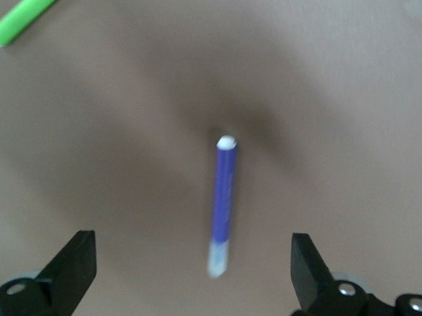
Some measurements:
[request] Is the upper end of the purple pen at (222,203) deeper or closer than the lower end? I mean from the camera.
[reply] closer
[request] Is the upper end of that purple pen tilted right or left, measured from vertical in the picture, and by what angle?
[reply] right by 5 degrees
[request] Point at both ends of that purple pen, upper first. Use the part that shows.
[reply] (228,135) and (216,278)
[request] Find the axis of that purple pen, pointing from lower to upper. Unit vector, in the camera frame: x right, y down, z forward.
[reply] (0.06, -0.90, -0.44)
